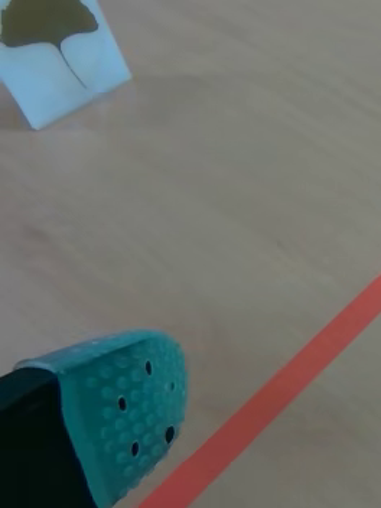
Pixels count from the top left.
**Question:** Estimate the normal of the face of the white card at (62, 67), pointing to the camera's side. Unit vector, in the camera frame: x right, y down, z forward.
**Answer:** [0.61, 0.42, -0.67]

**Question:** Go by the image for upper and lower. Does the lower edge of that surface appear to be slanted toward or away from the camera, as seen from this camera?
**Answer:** Away from the camera.

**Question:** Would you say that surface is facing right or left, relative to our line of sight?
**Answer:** Right.

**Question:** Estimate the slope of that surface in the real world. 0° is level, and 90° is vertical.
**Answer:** 90°.

